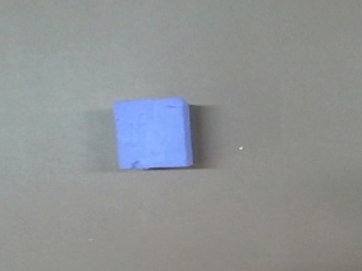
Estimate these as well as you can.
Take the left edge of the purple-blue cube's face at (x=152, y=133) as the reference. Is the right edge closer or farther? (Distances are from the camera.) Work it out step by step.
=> Normal (right, down, forward): (-0.09, -0.01, -1.00)
Result: Closer.
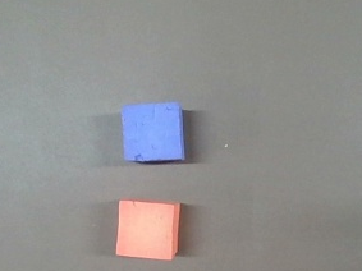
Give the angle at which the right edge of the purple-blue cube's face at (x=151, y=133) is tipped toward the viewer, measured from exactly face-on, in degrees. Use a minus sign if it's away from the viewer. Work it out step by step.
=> Normal (right, down, forward): (-0.05, -0.06, -1.00)
Result: 6
